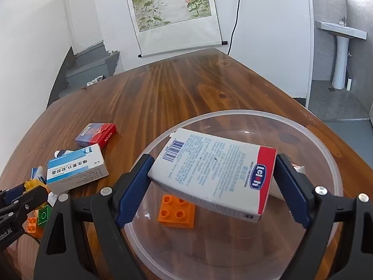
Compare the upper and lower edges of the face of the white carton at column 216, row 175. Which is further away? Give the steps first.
Normal (right, down, forward): x=-0.21, y=-0.63, z=-0.74
Result: The upper edge.
